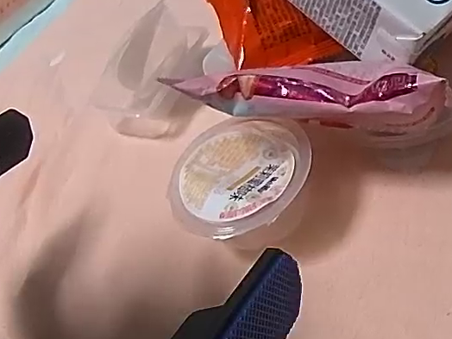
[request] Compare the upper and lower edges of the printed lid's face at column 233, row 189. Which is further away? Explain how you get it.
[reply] Normal (right, down, forward): (-0.30, -0.71, -0.63)
Result: the upper edge
